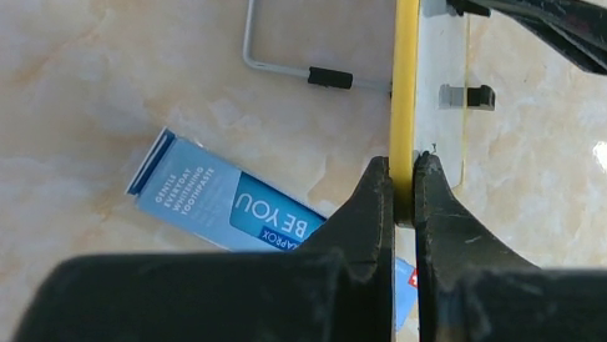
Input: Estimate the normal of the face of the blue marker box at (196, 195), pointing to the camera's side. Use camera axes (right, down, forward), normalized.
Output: (0.28, 0.09, -0.96)
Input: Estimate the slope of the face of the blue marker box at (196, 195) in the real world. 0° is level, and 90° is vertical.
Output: 2°
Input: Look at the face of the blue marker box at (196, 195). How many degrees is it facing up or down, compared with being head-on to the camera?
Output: 7° down
